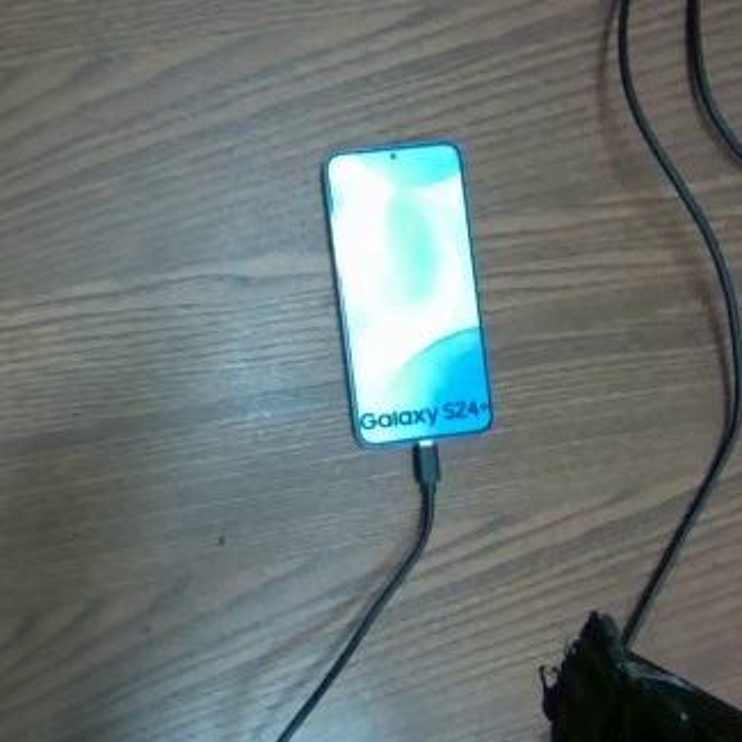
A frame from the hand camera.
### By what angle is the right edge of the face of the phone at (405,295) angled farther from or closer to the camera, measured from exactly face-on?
farther from the camera by 16°

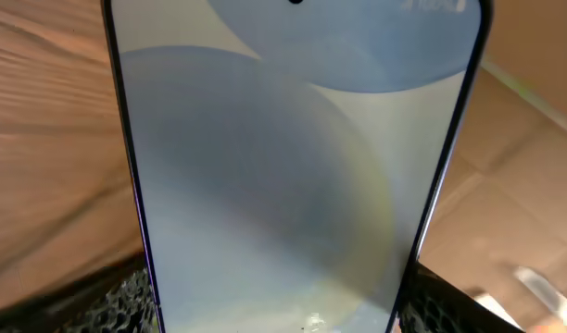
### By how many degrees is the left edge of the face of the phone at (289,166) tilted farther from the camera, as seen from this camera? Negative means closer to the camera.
1

